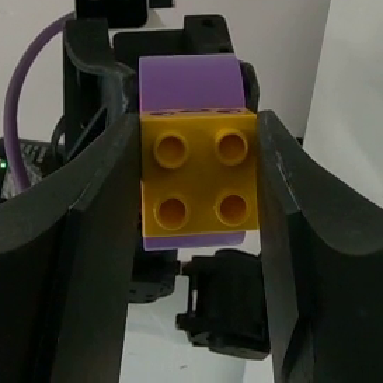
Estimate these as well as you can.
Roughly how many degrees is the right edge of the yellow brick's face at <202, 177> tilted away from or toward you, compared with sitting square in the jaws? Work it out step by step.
Normal (right, down, forward): (-0.02, 0.27, -0.96)
Line between the fingertips: (1.00, 0.00, -0.06)
Result: 2° away.
